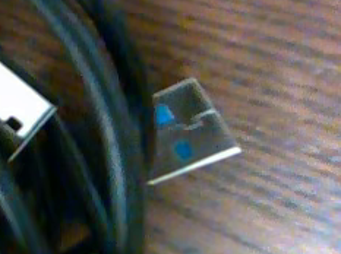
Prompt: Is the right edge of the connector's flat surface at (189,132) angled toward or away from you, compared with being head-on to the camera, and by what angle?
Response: away by 8 degrees

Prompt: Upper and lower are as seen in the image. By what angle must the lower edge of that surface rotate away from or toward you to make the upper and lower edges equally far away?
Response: turn it toward me by 11 degrees

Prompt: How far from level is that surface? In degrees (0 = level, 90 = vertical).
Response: 2 degrees

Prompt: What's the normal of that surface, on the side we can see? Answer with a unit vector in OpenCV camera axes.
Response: [0.11, 0.18, -0.98]

